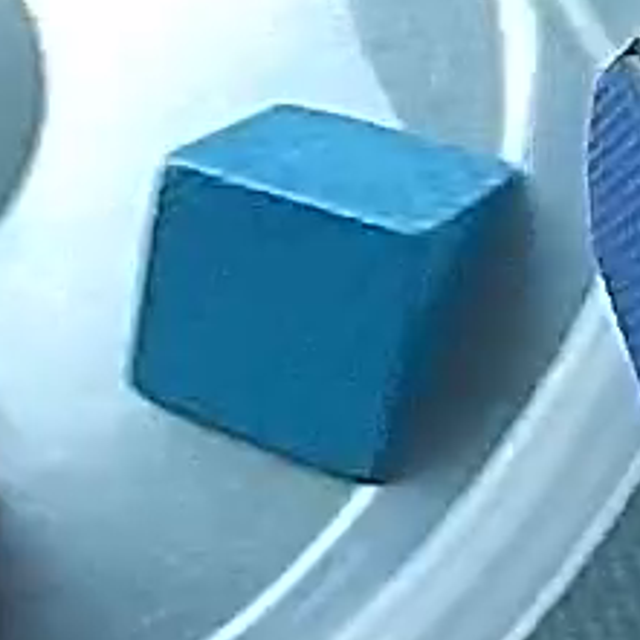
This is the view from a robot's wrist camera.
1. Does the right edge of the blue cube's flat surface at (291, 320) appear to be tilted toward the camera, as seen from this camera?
yes
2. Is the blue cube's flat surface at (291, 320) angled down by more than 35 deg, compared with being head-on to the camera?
no
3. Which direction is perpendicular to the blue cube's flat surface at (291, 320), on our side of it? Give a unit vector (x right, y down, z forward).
x=-0.38, y=0.28, z=-0.88
